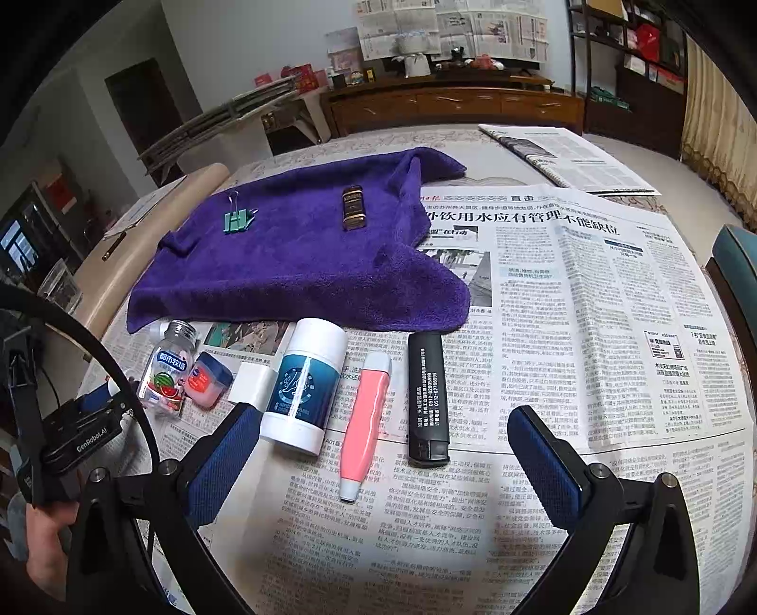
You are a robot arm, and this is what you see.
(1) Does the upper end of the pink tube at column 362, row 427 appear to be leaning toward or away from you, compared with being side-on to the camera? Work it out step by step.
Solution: Ends: upper column 380, row 352; lower column 345, row 501
Axis, lower to upper (right, down, forward): [0.21, -0.79, 0.57]
Result: away
